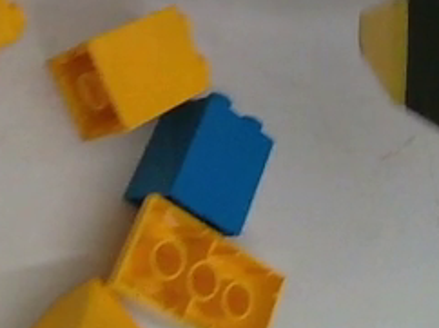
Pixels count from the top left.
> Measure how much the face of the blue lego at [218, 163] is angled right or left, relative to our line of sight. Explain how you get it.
Normal (right, down, forward): [0.56, -0.08, -0.82]
Result: 34 degrees right.
